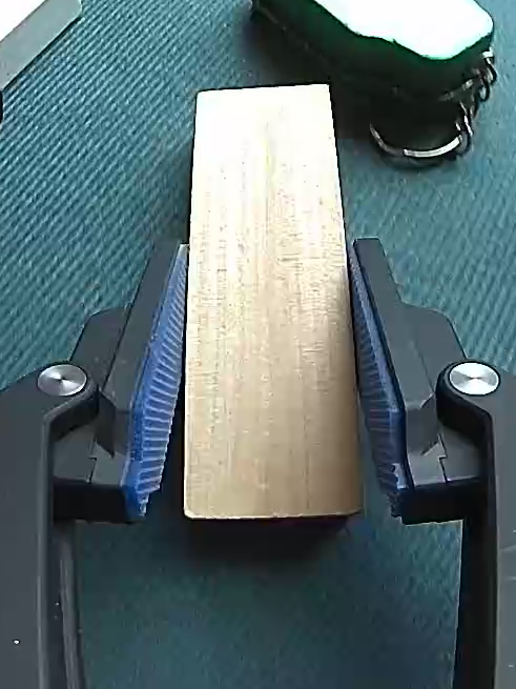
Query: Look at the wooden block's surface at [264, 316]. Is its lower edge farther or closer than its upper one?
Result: Closer
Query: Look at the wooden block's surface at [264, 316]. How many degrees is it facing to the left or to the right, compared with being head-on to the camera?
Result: 3 degrees left
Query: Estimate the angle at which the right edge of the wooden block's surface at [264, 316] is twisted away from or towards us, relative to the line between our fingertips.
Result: 2 degrees towards
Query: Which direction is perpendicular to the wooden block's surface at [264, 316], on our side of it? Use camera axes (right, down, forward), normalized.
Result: [-0.05, -0.30, -0.95]
